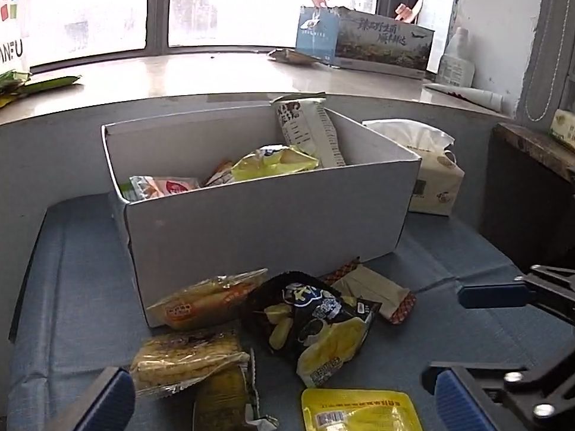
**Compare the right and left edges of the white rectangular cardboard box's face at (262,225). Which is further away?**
The right edge.

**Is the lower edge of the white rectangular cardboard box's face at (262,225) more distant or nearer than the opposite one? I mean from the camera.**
More distant.

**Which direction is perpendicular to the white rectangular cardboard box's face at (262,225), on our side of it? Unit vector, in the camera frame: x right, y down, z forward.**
(0.50, 0.48, -0.72)

